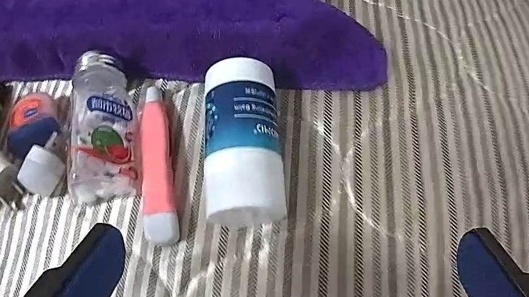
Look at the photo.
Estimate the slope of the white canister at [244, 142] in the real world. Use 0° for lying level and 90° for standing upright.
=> 2 deg
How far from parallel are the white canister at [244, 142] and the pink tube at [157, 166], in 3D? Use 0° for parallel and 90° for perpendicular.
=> 6 deg
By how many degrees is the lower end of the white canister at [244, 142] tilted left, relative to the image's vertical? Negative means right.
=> -3
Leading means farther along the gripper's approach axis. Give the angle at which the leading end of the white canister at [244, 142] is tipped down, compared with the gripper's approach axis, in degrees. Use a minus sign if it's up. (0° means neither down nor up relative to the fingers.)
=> -48
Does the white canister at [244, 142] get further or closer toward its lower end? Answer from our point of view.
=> Closer
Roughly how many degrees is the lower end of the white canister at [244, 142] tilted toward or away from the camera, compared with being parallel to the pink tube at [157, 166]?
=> 4 deg away from the camera
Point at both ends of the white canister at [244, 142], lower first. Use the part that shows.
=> [249, 227] and [240, 57]
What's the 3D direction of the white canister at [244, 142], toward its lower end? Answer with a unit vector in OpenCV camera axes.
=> [0.07, 0.92, -0.39]
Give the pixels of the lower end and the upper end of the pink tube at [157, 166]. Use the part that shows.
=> [162, 246] and [155, 85]
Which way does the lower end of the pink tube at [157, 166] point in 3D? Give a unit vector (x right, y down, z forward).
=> [0.16, 0.88, -0.44]
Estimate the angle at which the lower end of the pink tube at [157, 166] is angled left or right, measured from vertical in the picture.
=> 3 deg right
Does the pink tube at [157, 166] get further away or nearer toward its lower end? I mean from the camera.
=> Nearer
